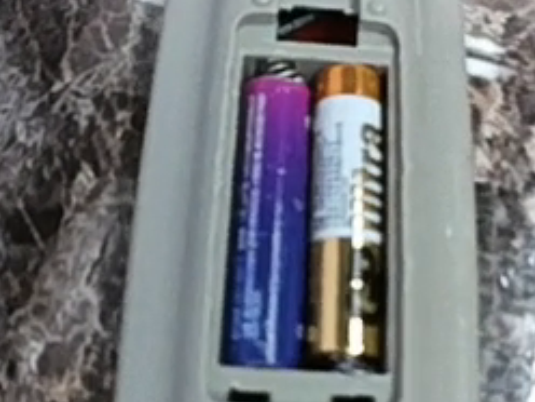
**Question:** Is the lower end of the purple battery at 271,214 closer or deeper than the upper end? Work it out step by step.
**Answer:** Ends: lower 267,367; upper 277,61
Axis, upper to lower (right, down, forward): x=-0.03, y=0.93, z=-0.37
Result: closer

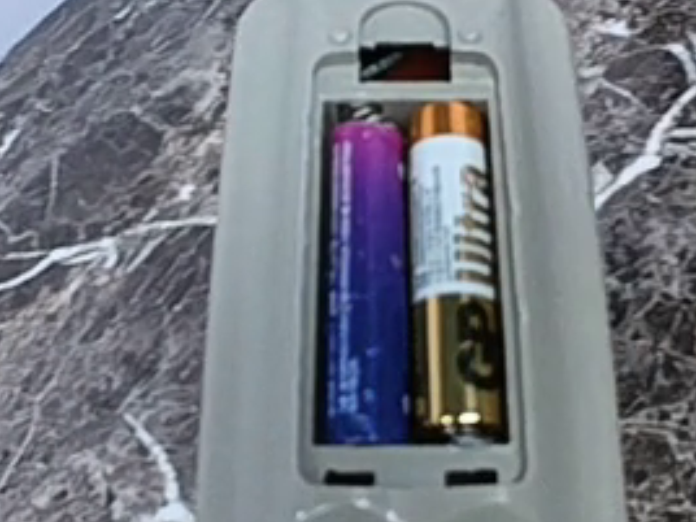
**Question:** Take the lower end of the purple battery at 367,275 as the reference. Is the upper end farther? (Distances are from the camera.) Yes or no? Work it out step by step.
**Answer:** Ends: upper 370,107; lower 366,443
Axis, lower to upper (right, down, forward): x=0.02, y=-0.89, z=0.45
Result: yes

